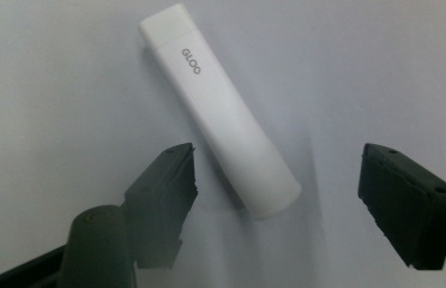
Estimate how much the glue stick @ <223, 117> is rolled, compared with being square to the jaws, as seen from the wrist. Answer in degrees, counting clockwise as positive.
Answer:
-32
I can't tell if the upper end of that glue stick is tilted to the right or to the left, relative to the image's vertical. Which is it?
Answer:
left
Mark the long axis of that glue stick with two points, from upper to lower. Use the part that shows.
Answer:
<159, 10> and <279, 211>
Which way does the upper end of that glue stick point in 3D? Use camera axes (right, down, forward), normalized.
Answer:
[-0.52, -0.86, -0.02]
